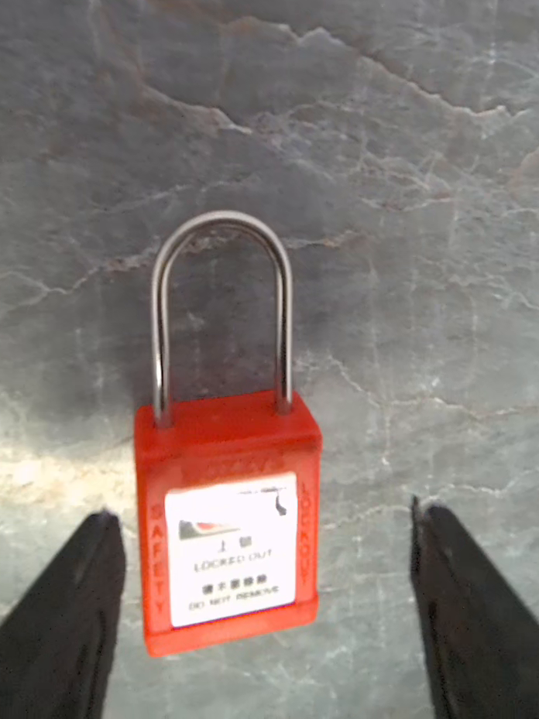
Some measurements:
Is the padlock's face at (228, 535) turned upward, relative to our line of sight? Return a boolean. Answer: False
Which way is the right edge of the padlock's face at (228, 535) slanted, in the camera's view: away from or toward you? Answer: Away.
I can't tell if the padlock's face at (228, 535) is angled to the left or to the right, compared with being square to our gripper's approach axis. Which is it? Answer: Right.
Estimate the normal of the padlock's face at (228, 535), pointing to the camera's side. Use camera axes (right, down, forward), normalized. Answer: (0.25, 0.39, -0.89)
